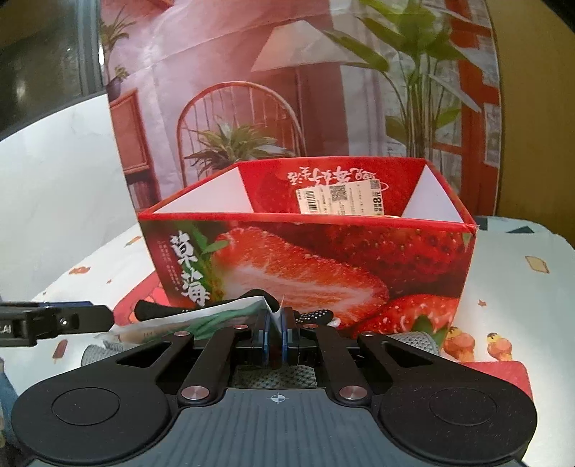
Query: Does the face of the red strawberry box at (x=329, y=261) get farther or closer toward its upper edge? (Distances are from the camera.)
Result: closer
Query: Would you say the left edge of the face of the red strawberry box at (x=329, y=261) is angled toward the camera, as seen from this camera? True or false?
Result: false
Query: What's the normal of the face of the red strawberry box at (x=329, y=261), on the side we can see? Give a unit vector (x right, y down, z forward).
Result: (-0.33, 0.45, -0.83)
